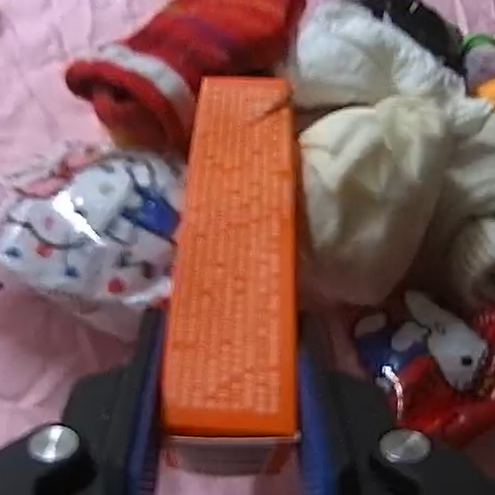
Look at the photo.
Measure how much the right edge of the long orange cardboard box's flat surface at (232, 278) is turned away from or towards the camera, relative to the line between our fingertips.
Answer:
2° away
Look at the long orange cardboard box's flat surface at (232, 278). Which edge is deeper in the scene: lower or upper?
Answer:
upper
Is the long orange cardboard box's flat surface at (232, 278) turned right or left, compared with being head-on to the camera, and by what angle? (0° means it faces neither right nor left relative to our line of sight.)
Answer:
4° right
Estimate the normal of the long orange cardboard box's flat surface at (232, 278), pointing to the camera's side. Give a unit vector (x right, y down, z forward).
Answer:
[0.08, -0.58, -0.81]
